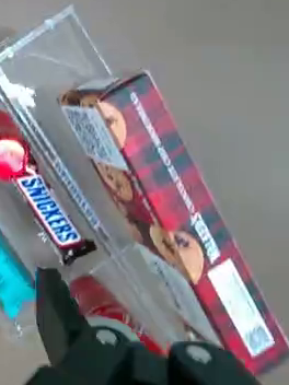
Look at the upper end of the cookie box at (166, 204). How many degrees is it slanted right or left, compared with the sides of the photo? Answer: Left by 30 degrees
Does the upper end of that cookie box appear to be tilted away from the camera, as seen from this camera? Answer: Nope
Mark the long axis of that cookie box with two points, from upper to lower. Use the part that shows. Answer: (93, 76) and (264, 371)
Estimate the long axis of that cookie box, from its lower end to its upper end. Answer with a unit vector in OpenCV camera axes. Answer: x=-0.41, y=-0.81, z=-0.43
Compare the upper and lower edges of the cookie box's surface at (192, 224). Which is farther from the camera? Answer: The lower edge
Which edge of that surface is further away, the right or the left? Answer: The right edge
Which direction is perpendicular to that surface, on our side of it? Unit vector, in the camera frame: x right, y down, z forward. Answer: x=0.48, y=0.24, z=-0.85
